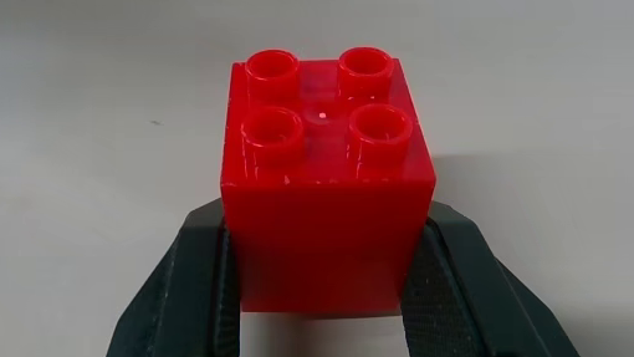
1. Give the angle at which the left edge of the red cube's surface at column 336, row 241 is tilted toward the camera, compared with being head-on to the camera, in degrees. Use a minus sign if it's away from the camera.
5
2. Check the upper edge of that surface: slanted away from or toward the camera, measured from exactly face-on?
toward
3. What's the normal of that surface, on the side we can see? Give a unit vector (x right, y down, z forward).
[0.04, 0.66, -0.75]
